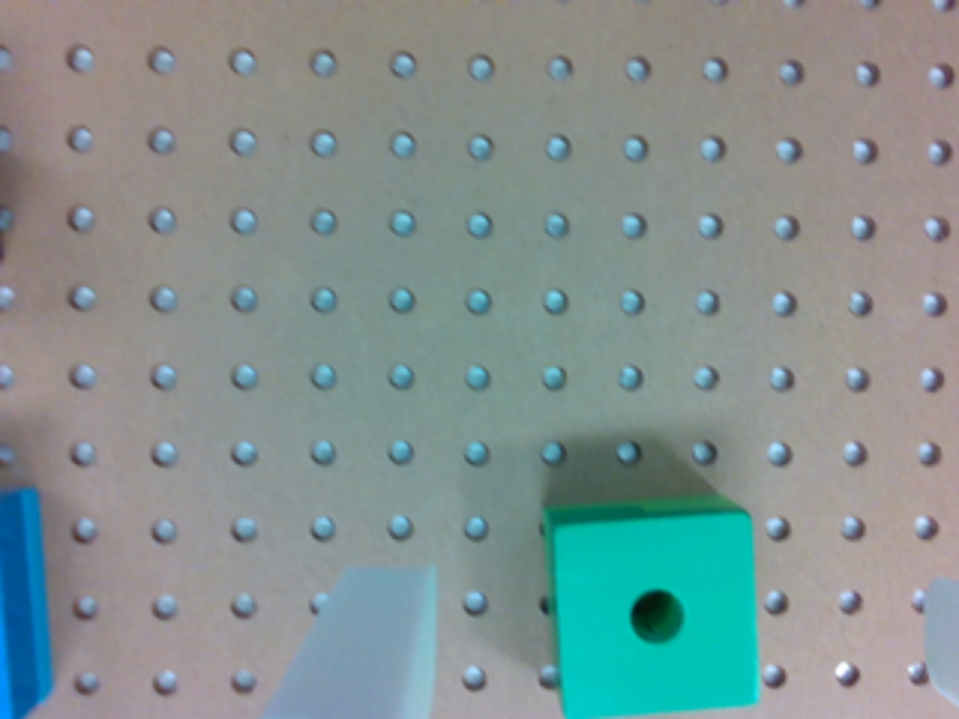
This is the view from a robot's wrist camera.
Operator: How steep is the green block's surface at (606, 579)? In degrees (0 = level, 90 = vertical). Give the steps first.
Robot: Normal (right, down, forward): [0.04, 0.05, -1.00]
Up: [0.05, 0.05, -1.00]
Result: 1 degree
